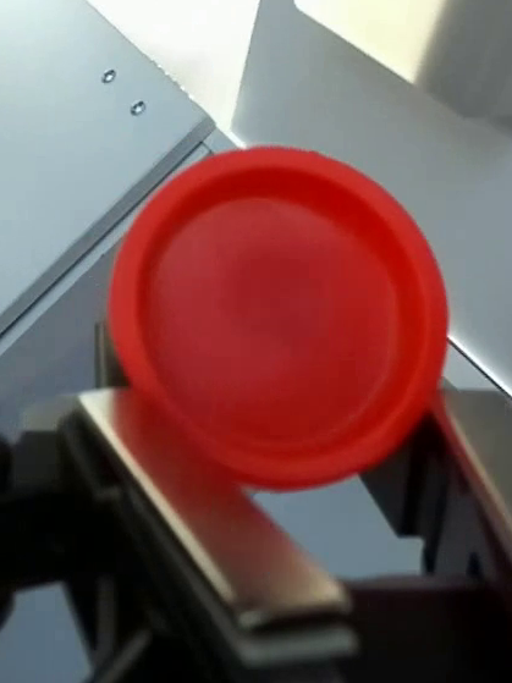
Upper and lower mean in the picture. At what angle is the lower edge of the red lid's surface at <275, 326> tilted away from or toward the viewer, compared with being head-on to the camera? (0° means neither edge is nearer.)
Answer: 10 deg toward the viewer
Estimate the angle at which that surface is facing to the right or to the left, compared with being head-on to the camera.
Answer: 6 deg to the right
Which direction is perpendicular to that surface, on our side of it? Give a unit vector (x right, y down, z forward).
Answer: (0.09, -0.15, -0.98)
